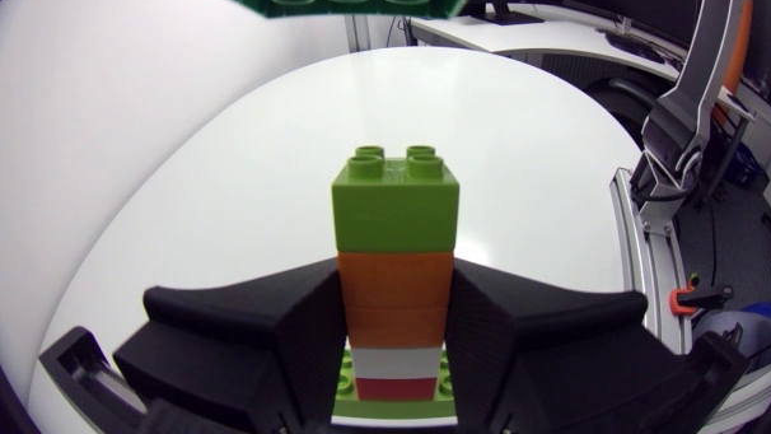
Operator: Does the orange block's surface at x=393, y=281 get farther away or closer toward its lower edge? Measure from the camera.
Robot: Farther away
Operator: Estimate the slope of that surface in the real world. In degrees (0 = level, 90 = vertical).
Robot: 63°
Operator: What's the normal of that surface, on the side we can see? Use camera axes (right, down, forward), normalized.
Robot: (-0.03, 0.41, -0.91)
